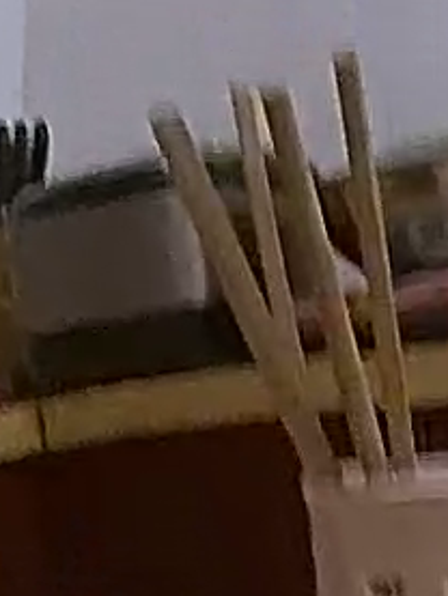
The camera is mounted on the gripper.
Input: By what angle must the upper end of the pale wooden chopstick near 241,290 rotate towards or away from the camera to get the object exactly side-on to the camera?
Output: turn it 6° away from the camera
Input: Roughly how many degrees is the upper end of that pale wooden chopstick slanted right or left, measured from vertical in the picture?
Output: 24° left
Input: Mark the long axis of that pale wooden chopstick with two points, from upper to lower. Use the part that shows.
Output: 160,109 and 325,472
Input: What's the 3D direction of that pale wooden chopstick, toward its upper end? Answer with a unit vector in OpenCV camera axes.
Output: [-0.43, -0.90, -0.11]
